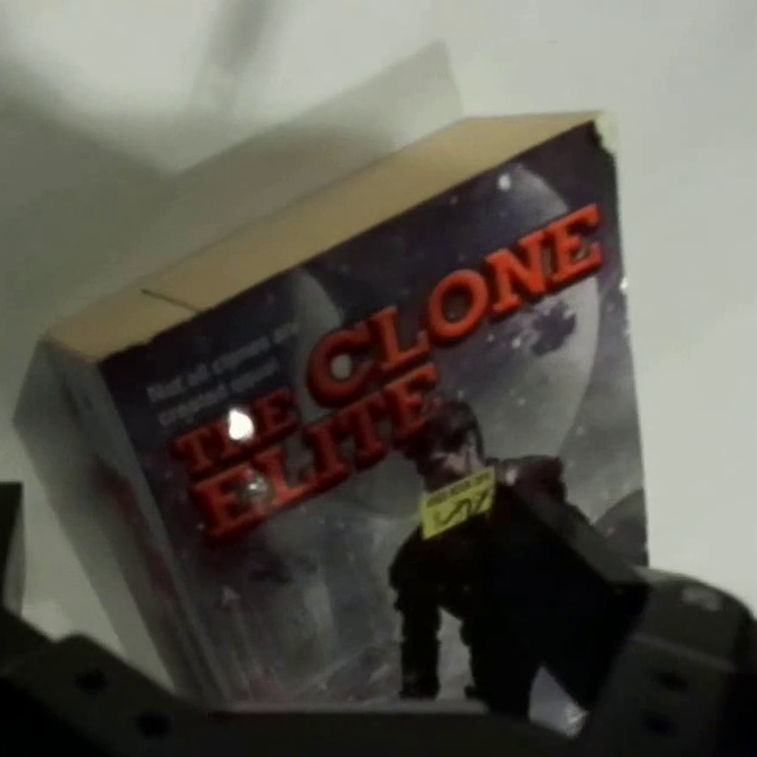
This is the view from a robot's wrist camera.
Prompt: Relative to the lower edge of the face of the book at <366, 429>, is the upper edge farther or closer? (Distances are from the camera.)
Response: closer

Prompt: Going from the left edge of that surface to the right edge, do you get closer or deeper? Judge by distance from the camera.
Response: deeper

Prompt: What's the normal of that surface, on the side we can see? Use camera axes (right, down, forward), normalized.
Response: (0.58, 0.27, -0.77)

